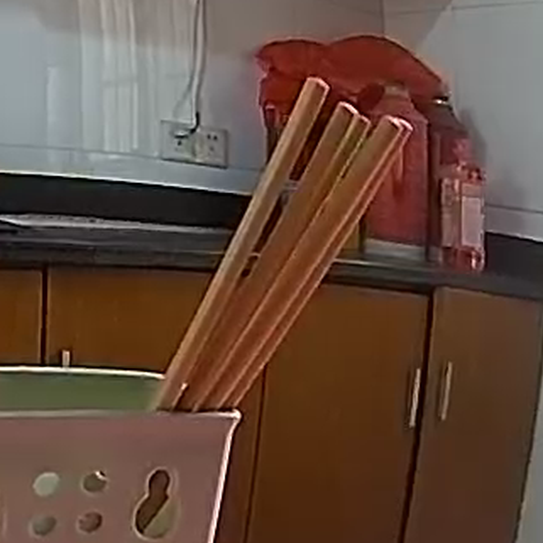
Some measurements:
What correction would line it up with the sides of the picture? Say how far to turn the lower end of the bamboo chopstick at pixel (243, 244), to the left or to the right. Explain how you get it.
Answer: Ends: lower (158, 407); upper (320, 79)
Result: turn it 26 deg right
